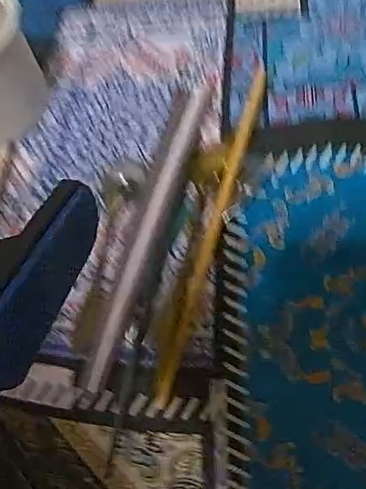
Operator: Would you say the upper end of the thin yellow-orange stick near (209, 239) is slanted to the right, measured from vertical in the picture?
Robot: yes
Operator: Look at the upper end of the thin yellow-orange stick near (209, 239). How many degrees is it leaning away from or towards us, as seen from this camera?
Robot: 14° away
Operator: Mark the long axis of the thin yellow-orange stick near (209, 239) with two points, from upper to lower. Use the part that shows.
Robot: (263, 68) and (158, 408)
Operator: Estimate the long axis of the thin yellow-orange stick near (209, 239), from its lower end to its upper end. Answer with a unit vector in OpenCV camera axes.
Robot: (0.31, -0.93, 0.18)
